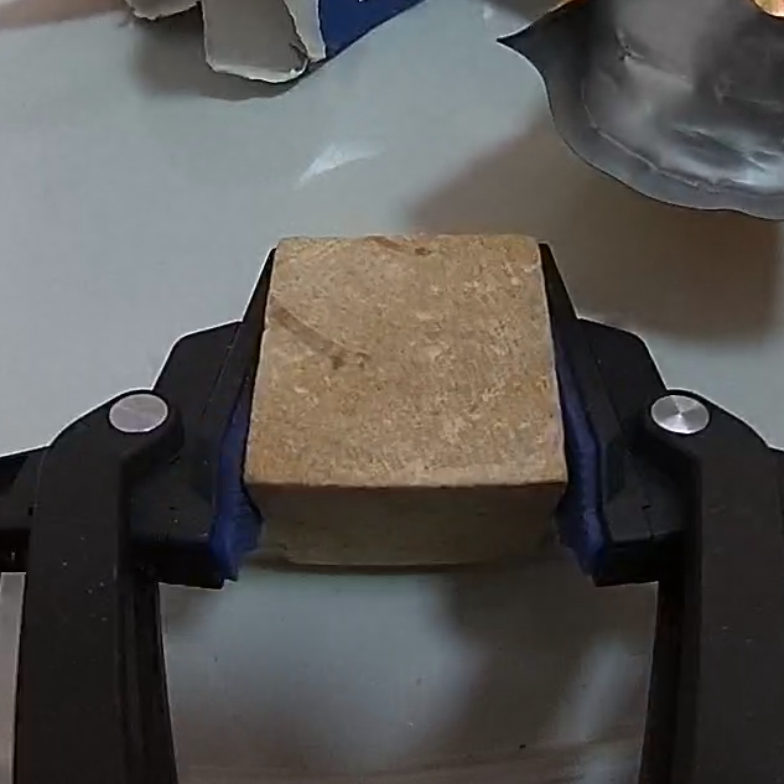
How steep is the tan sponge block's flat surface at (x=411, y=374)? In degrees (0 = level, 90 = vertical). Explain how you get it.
Normal (right, down, forward): [-0.03, -0.47, -0.88]
Up: [-0.03, -0.40, -0.92]
Result: 4 degrees
